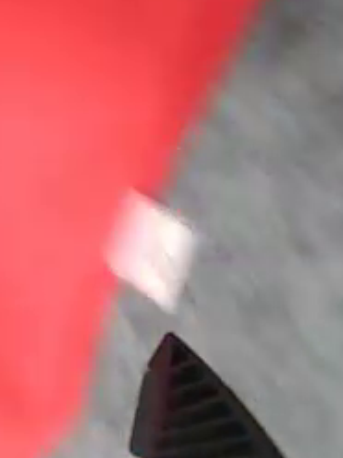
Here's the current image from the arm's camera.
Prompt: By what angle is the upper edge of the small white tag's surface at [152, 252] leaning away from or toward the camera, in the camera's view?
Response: 17 deg toward the camera

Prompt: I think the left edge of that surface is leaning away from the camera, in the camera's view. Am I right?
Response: no

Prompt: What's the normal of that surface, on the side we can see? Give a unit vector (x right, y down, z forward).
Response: [0.16, 0.27, -0.95]

